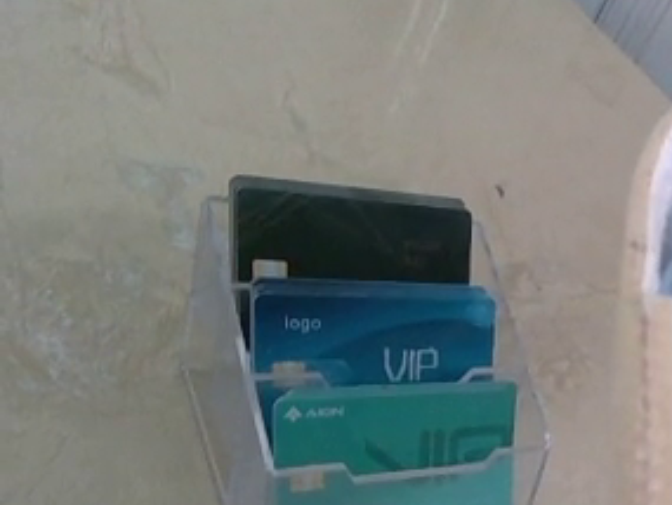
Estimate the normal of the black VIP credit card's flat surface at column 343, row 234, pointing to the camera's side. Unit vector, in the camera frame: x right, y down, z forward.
(0.34, -0.05, -0.94)

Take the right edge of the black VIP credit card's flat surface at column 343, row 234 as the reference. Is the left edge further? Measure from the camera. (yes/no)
no

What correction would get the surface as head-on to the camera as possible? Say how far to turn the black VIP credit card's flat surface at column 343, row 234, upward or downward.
turn it 4 degrees downward

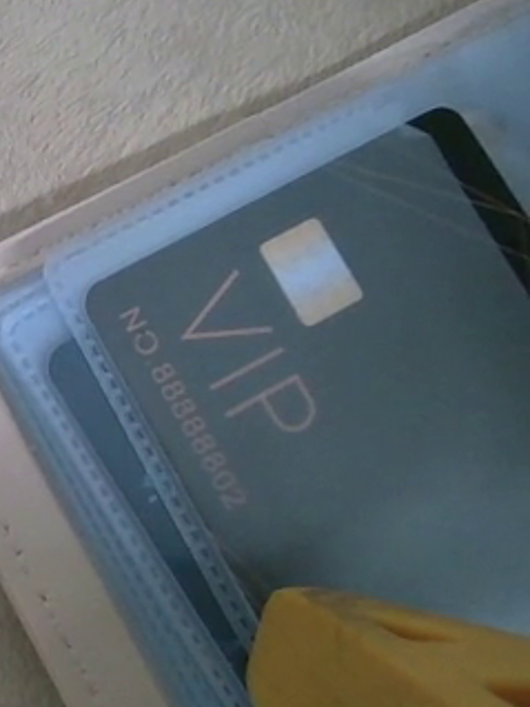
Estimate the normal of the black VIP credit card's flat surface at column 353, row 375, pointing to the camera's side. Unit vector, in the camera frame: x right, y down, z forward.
(0.44, -0.17, -0.88)

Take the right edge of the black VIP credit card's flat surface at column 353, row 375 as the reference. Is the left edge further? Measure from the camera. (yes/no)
no

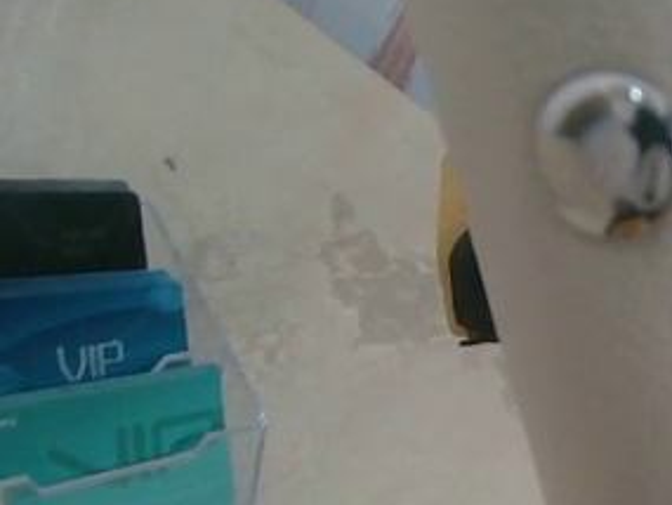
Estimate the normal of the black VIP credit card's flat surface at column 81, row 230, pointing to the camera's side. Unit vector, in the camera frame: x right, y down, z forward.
(0.59, -0.09, -0.80)

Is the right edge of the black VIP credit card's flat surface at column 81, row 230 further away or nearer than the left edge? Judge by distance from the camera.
further away

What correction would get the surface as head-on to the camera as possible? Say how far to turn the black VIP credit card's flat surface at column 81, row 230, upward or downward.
turn it 7 degrees downward

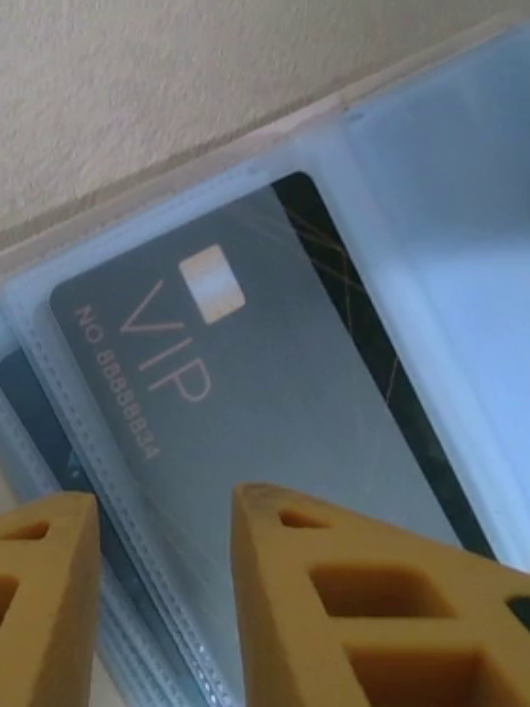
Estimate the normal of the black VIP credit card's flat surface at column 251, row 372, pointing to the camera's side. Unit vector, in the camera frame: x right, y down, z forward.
(0.51, -0.06, -0.86)

